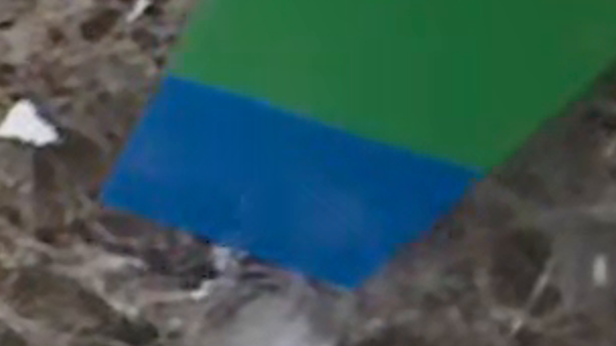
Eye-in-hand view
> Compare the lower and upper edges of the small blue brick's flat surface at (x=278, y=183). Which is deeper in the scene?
The lower edge
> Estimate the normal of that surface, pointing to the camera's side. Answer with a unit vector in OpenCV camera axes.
[-0.33, 0.84, -0.43]
